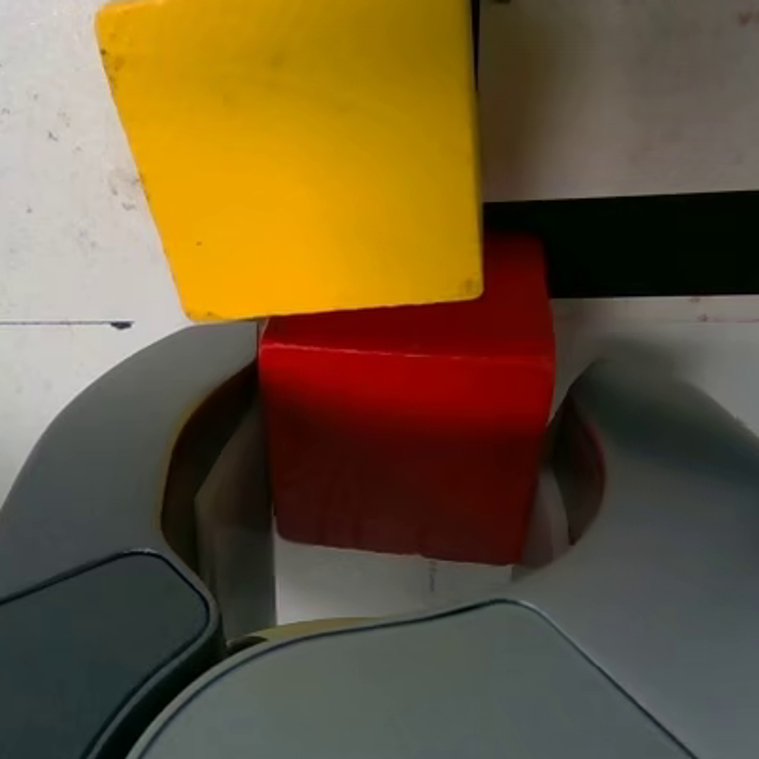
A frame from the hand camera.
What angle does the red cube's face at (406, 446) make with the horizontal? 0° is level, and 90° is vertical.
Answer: 7°.
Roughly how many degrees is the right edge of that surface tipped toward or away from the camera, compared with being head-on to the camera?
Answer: 3° toward.
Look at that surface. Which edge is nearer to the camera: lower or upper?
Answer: Upper.
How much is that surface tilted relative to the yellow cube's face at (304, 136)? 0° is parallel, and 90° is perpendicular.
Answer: 5°.
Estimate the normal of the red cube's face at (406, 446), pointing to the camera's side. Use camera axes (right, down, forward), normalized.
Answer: x=-0.07, y=0.47, z=-0.88
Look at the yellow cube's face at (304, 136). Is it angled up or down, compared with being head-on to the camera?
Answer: Down.
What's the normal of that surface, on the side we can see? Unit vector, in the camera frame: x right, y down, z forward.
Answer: x=-0.03, y=0.54, z=-0.84
